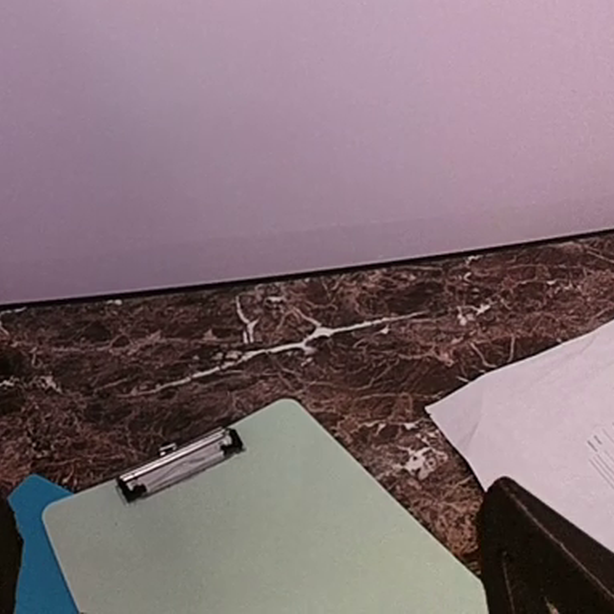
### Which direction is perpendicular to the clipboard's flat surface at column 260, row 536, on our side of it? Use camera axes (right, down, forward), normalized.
(0.00, -0.79, -0.62)

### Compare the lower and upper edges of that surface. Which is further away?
the upper edge

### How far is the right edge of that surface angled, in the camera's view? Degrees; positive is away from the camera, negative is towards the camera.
-3

